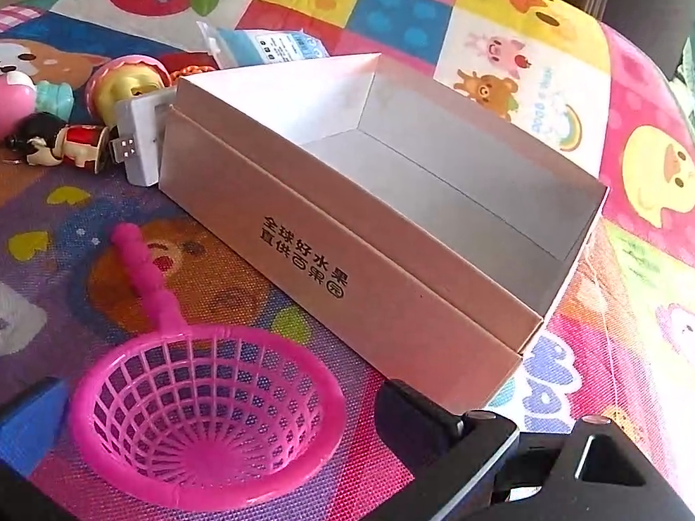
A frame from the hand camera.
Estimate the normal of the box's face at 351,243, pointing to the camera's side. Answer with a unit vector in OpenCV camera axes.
[-0.54, 0.27, -0.80]
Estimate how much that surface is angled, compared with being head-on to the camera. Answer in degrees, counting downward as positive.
17
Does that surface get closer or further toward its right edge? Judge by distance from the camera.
closer
